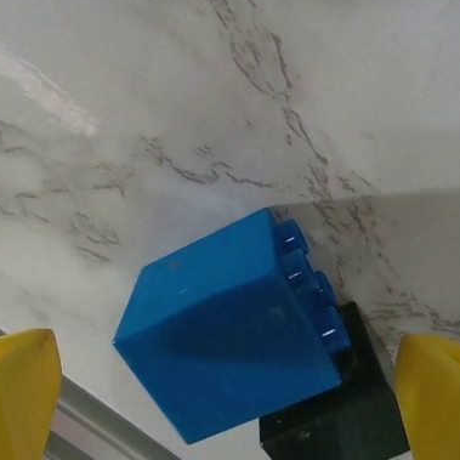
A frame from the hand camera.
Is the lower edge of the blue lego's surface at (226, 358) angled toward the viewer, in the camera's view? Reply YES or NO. NO
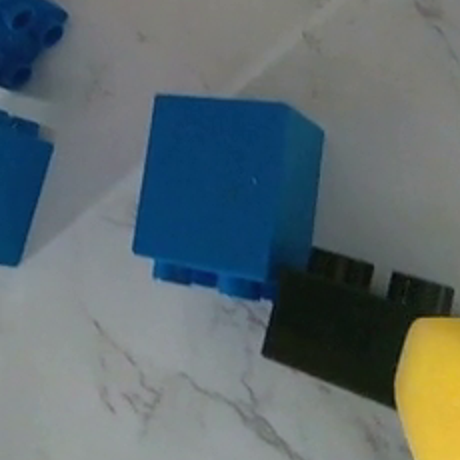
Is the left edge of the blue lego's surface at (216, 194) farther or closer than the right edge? farther
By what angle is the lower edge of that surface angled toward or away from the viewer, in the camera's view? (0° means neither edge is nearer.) toward by 8 degrees
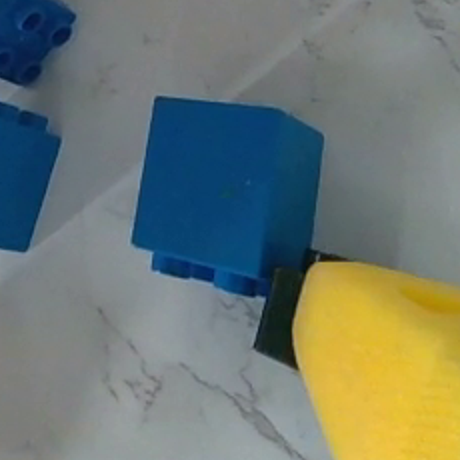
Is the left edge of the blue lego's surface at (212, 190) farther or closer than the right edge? farther
